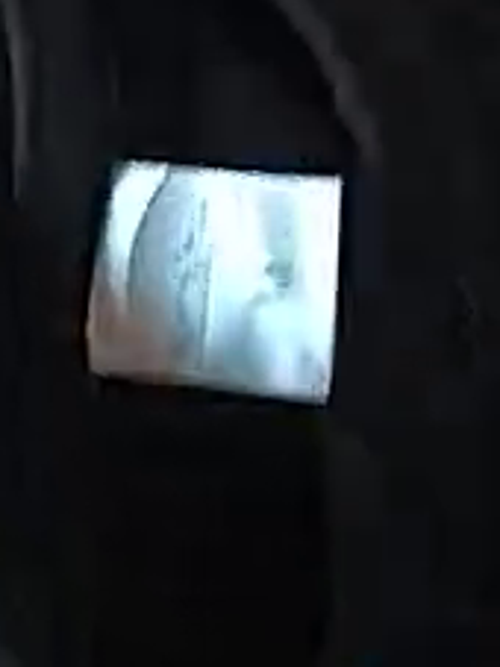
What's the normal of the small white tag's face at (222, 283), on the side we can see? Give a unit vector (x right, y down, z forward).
[0.29, -0.35, -0.89]
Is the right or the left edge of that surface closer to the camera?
the left edge
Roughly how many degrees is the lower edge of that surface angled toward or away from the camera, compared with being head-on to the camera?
23° toward the camera
